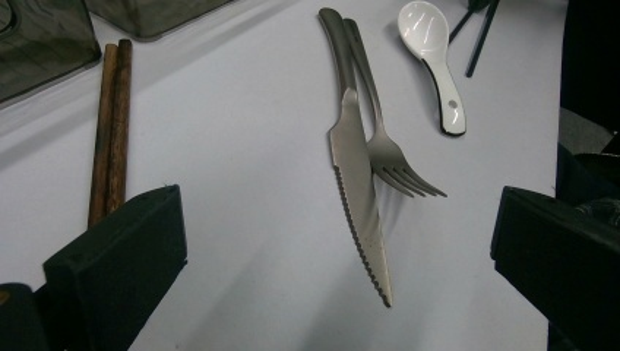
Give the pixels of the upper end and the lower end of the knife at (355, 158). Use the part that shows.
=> (334, 5) and (375, 307)
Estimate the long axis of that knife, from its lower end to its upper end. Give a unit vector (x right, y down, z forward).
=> [-0.03, -0.82, 0.57]
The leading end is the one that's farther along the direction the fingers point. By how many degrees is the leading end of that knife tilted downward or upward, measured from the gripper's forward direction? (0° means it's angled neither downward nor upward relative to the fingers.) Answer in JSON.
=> {"direction": "up", "degrees": 38}
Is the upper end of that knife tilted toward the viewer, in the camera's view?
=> no
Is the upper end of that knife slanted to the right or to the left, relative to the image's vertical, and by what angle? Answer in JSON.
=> {"direction": "left", "degrees": 8}
